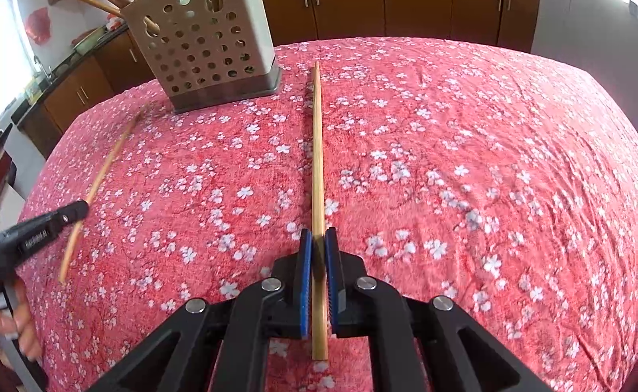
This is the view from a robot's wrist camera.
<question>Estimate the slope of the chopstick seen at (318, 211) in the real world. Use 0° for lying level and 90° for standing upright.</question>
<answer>0°</answer>
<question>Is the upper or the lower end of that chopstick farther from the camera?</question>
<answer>upper</answer>
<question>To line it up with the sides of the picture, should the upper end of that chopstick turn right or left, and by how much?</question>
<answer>turn it right by 1°</answer>
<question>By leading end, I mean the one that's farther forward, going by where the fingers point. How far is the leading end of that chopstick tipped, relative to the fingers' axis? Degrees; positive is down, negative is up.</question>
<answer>-37</answer>
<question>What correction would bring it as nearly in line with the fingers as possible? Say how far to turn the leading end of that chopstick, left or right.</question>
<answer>turn it right by 1°</answer>
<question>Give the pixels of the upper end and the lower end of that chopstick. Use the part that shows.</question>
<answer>(316, 60) and (320, 359)</answer>
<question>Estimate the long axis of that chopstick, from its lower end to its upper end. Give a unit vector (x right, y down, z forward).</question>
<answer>x=-0.01, y=-0.83, z=0.55</answer>
